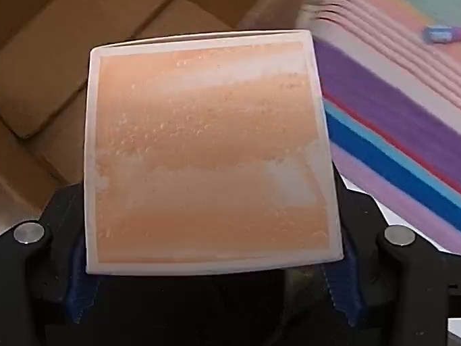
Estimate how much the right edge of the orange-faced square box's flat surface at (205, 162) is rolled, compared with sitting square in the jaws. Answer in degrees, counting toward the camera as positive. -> 3
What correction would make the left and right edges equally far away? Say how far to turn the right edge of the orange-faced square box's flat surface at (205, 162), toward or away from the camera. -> Turn it 3° away from the camera
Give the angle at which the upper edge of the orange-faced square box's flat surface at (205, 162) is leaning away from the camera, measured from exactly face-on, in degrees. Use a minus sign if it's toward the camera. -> 9
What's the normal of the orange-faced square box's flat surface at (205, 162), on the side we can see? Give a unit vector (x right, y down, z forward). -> [0.00, -0.13, -0.99]
